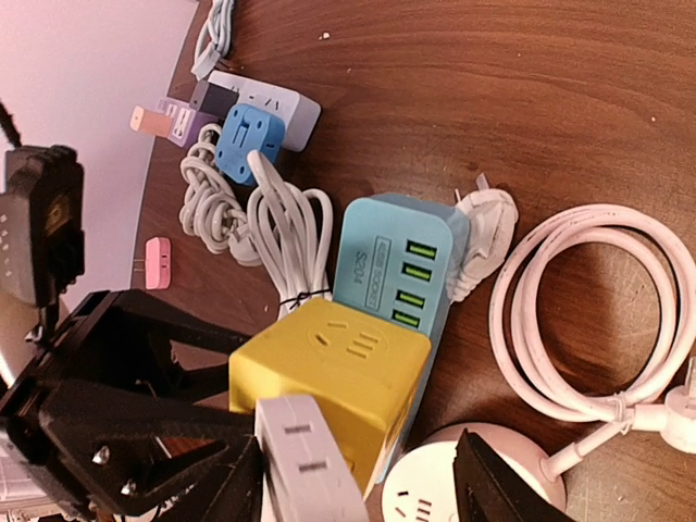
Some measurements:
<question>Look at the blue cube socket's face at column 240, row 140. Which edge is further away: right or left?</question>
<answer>Left.</answer>
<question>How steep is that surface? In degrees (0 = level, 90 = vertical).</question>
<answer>2°.</answer>
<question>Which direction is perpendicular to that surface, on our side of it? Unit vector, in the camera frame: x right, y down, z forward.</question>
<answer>[-0.62, -0.02, -0.78]</answer>
